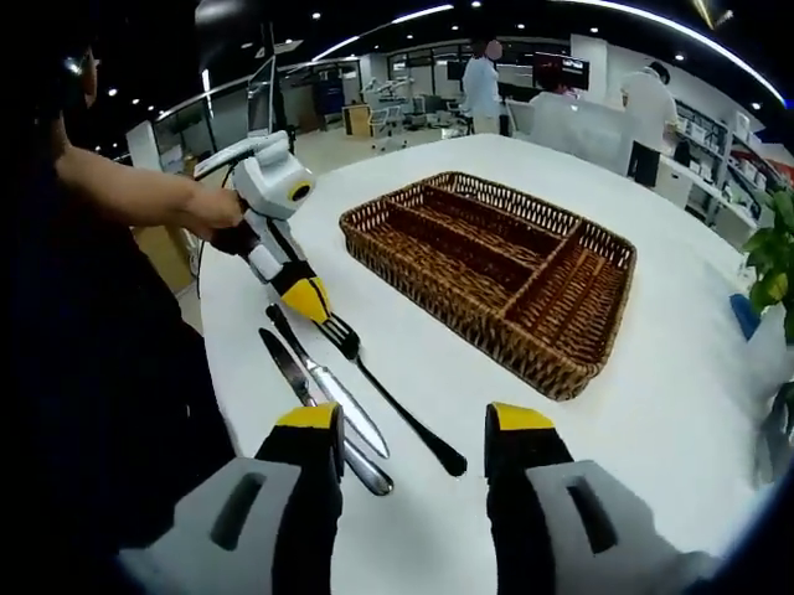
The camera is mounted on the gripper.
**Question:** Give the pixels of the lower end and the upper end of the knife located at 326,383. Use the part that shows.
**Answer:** 393,452 and 269,305

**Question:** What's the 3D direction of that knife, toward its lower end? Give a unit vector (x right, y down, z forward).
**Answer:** [0.69, 0.48, -0.54]

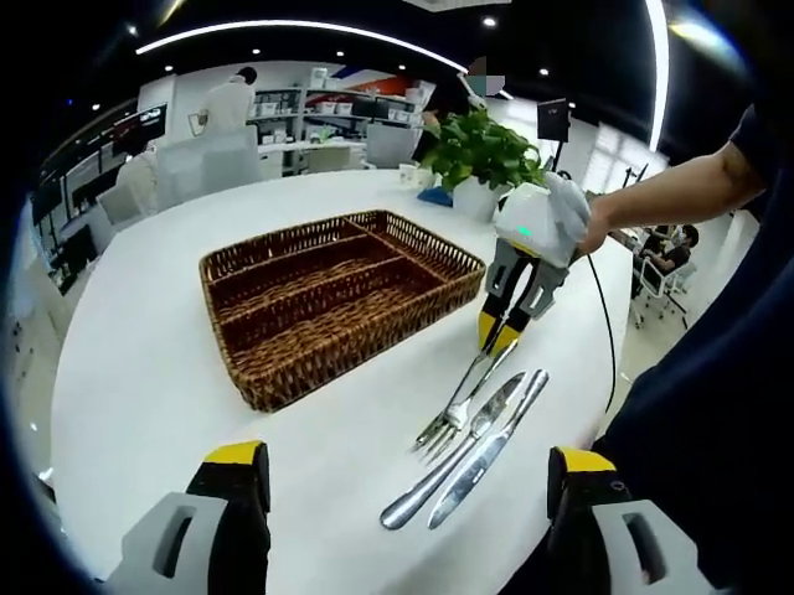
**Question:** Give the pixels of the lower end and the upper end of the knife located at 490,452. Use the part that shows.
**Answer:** 424,524 and 545,371

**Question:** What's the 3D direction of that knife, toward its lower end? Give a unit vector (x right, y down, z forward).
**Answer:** [-0.72, 0.32, -0.61]

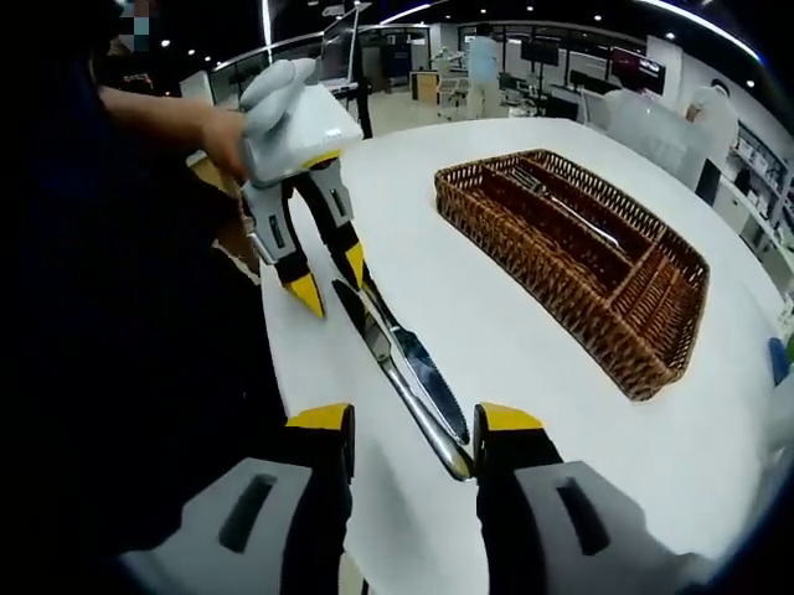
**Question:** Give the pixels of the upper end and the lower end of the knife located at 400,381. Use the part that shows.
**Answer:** 338,278 and 468,479

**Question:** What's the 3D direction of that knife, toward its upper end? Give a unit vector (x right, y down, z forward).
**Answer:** [-0.48, -0.66, 0.58]

